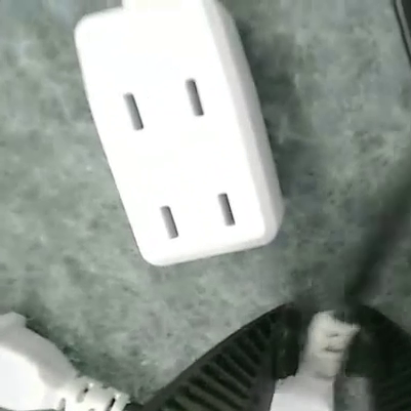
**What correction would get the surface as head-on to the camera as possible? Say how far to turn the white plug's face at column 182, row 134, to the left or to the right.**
Turn it 21 degrees right

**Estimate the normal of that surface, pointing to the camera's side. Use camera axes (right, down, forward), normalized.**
[-0.31, 0.21, -0.93]

